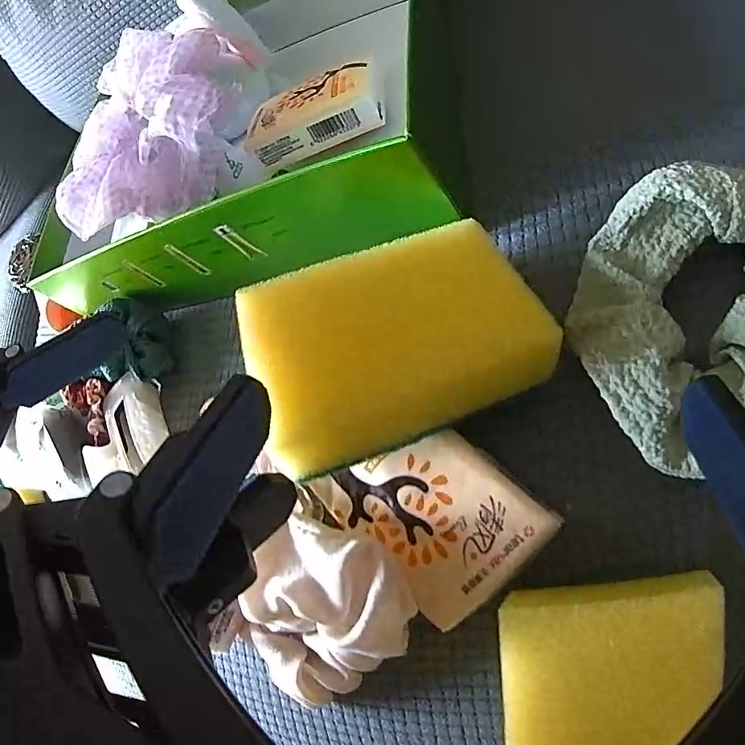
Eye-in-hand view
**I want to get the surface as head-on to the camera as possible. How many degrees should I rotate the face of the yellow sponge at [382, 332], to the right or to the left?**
turn it 10 degrees right

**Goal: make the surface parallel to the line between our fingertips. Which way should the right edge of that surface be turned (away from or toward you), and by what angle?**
0 degrees

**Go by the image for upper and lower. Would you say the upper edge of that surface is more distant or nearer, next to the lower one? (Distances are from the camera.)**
more distant

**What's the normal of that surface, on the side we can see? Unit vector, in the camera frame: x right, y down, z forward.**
[-0.15, -0.53, -0.83]

